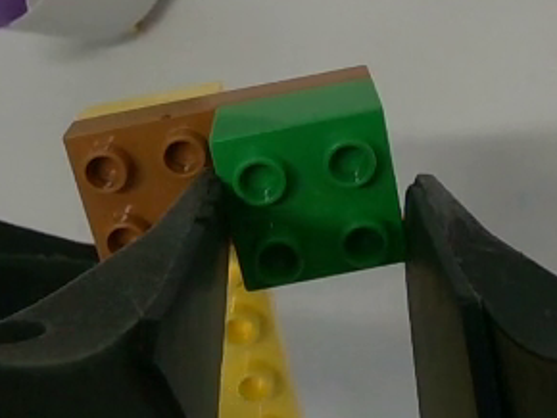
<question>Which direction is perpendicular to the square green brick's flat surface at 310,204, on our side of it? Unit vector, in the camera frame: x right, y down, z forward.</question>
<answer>x=-0.06, y=0.46, z=-0.88</answer>
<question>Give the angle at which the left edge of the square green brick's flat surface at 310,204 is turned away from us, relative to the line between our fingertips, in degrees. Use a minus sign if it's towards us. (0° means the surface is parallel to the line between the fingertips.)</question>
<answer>0</answer>
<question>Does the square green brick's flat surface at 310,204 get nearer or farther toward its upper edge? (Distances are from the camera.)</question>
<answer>nearer</answer>
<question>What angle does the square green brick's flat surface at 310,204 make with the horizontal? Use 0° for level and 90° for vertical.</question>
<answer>44 degrees</answer>
